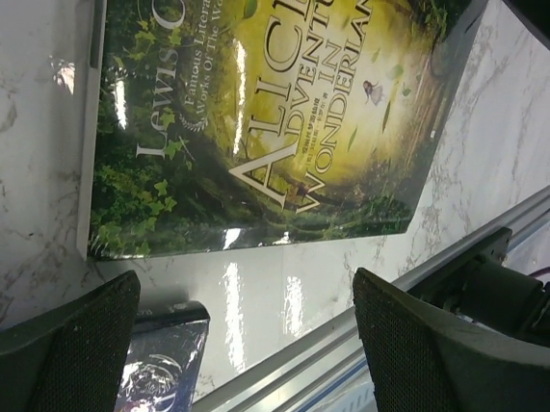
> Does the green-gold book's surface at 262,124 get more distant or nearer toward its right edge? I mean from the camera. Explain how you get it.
Normal (right, down, forward): x=0.65, y=0.31, z=-0.69
Result: more distant
